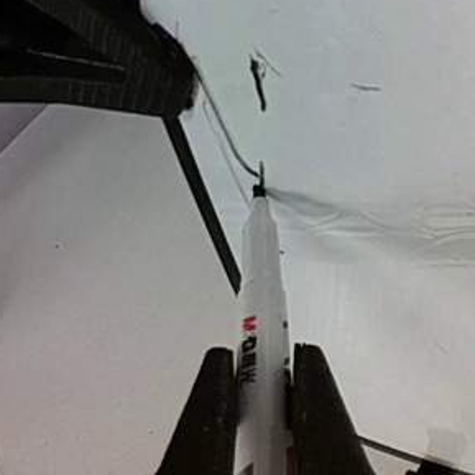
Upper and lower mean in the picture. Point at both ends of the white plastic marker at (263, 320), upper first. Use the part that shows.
(258, 166) and (268, 474)
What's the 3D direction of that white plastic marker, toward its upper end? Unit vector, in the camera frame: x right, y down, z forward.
x=0.02, y=-0.64, z=0.77
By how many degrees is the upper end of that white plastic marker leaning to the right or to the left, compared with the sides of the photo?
2 degrees to the left
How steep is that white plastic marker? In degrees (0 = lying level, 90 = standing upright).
22 degrees
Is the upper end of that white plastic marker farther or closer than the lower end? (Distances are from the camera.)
farther
